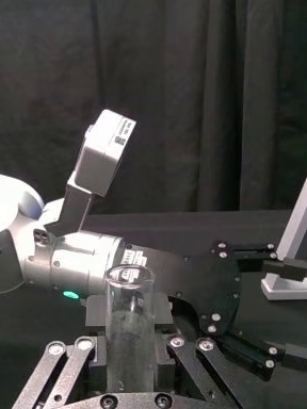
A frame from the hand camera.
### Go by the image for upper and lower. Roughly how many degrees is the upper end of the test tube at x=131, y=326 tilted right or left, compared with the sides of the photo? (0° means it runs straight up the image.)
1° right

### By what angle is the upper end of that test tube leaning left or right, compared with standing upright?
3° right

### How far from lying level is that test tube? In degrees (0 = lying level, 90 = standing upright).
67°

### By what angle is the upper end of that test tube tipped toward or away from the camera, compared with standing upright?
23° away

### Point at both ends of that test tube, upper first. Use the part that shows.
x=132, y=266 and x=129, y=393

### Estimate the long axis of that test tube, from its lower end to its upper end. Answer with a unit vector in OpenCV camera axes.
(0.02, -1.00, -0.02)

